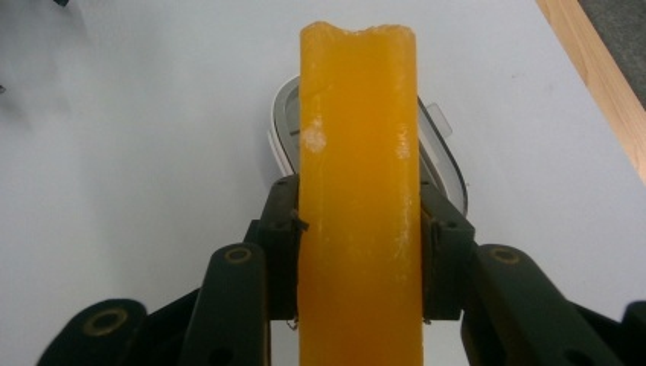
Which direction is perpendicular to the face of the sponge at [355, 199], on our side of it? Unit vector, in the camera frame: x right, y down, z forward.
(-0.08, -0.07, -0.99)
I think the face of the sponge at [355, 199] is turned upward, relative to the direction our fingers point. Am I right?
Yes.
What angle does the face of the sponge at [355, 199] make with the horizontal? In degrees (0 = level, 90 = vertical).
12°.
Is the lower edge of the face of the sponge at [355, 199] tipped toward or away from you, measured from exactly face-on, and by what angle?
Toward me by 1°.
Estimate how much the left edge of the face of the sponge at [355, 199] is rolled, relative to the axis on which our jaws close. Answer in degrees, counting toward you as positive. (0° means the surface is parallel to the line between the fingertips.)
-5
